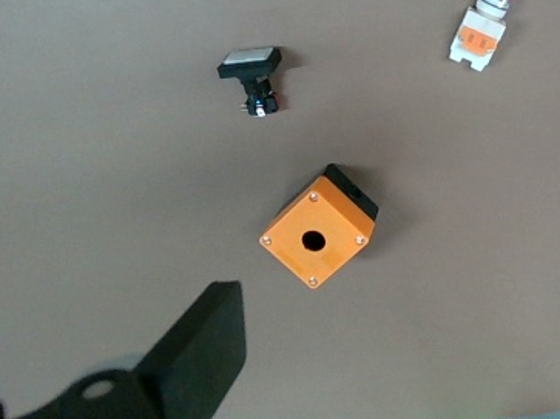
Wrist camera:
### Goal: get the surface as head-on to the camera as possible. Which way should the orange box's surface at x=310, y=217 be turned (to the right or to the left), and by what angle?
Turn it right by 21°.

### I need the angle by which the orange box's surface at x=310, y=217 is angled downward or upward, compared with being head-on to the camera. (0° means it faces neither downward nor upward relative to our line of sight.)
Down by 31°.

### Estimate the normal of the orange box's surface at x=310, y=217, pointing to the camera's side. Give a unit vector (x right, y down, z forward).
x=-0.36, y=0.47, z=-0.80

